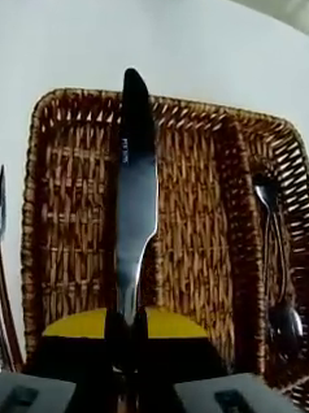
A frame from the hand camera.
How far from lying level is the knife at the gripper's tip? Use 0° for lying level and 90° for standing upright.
1°

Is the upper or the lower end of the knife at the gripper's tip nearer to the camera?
lower

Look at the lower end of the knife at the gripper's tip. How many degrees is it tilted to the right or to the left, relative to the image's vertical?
3° left

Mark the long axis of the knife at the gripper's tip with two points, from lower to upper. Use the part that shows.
(127, 325) and (140, 69)

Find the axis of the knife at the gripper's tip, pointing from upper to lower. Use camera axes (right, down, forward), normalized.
(-0.03, 0.96, -0.29)

